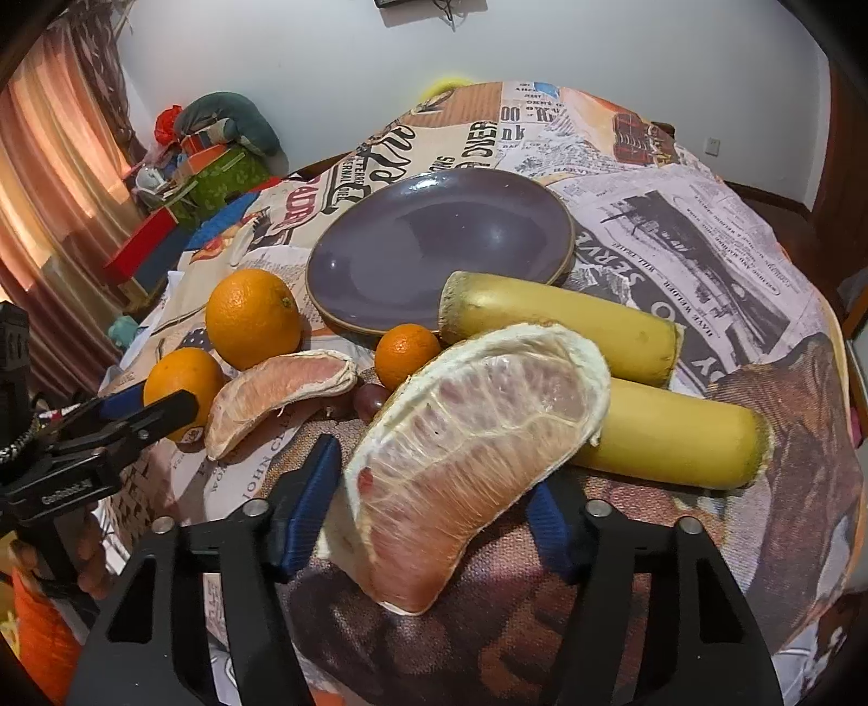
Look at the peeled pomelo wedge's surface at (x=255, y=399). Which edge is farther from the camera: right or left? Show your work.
Normal (right, down, forward): [-0.27, -0.51, -0.82]
Result: The left edge.
